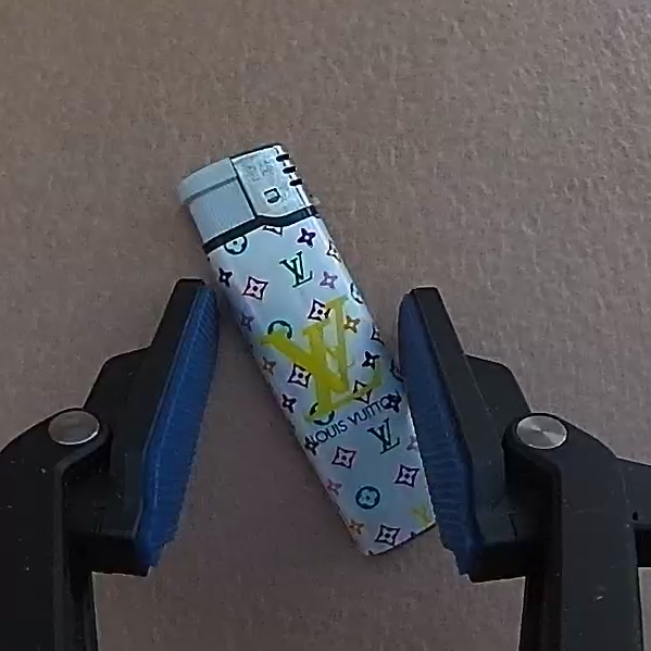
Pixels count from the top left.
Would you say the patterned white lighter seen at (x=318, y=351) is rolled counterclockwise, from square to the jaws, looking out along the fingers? Yes.
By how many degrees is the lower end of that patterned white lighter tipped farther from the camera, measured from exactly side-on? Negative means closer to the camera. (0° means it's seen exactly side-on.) 5
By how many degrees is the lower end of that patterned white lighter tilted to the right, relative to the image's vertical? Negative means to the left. 25
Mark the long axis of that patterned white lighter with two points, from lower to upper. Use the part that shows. (x=410, y=542) and (x=230, y=155)
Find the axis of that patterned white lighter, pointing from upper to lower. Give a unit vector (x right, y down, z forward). (0.41, 0.91, 0.05)
